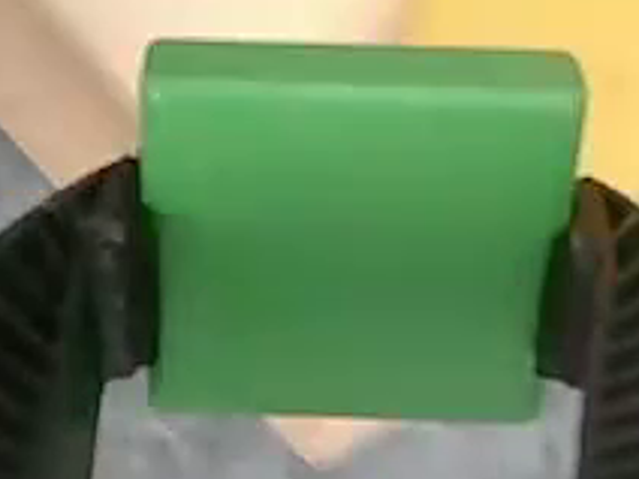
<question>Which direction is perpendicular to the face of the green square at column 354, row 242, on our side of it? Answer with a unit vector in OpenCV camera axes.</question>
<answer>[-0.02, 0.53, -0.85]</answer>
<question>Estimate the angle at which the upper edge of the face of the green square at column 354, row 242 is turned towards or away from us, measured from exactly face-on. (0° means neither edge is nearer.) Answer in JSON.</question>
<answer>{"direction": "towards", "degrees": 32}</answer>
